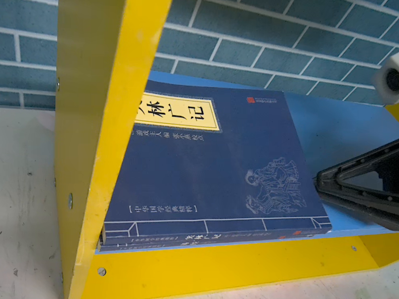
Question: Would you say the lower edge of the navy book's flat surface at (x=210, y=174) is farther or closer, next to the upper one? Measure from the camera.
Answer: closer

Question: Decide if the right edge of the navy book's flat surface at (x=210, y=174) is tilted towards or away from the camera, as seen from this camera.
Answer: away from the camera

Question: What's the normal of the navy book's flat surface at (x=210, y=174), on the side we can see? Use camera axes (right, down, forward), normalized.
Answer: [0.43, -0.60, -0.67]

